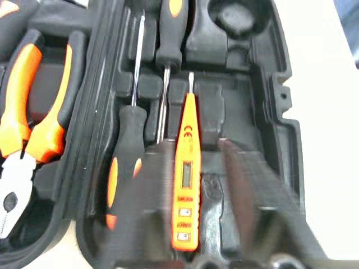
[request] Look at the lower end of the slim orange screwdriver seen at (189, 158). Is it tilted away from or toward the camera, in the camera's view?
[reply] Toward the camera.
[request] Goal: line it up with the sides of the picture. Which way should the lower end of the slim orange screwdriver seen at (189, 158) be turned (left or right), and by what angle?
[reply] Turn it right by 2°.
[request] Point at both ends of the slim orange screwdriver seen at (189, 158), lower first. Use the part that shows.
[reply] (186, 251) and (192, 72)
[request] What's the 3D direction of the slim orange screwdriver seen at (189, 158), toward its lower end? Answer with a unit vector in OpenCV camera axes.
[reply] x=-0.05, y=0.93, z=-0.35
